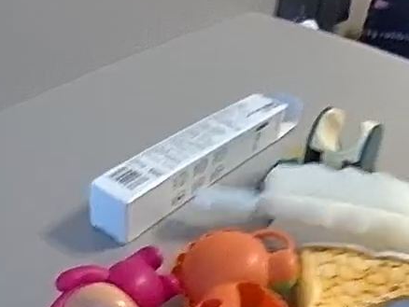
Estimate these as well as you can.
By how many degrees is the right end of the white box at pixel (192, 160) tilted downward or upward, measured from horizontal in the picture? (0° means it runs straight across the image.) 31° up
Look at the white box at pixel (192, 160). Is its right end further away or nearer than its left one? further away
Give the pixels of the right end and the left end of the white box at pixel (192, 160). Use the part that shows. (298, 100) and (89, 226)
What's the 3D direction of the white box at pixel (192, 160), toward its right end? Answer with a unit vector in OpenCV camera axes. [0.63, -0.37, 0.68]
